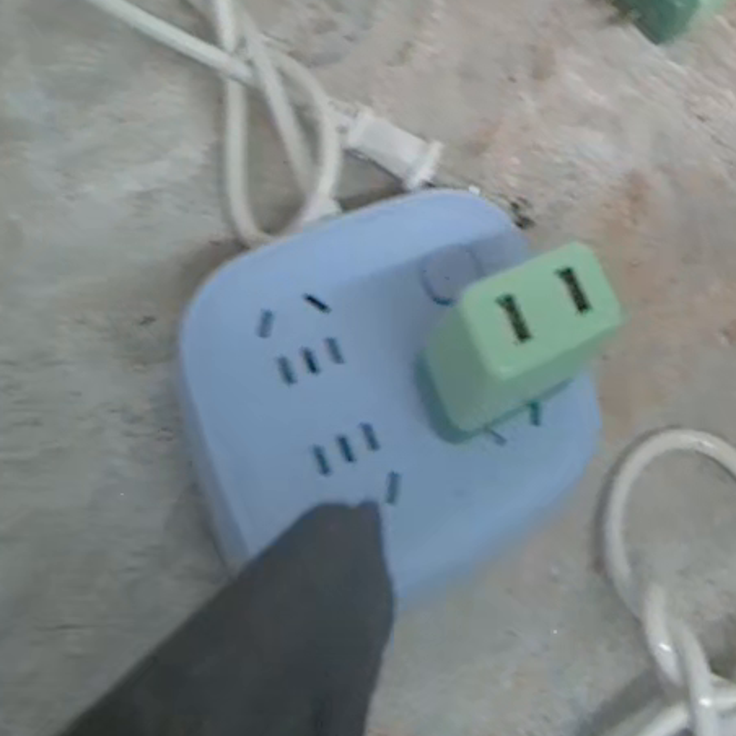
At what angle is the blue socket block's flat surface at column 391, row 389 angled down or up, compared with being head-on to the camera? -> 23 degrees up
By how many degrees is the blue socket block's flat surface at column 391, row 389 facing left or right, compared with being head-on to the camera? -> 10 degrees right
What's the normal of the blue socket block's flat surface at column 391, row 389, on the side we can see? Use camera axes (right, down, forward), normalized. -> (0.14, -0.40, -0.90)
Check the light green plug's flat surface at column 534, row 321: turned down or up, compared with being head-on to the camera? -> up
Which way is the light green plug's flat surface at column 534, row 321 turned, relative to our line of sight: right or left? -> right
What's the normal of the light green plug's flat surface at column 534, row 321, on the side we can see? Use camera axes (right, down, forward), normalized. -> (0.21, -0.33, -0.92)
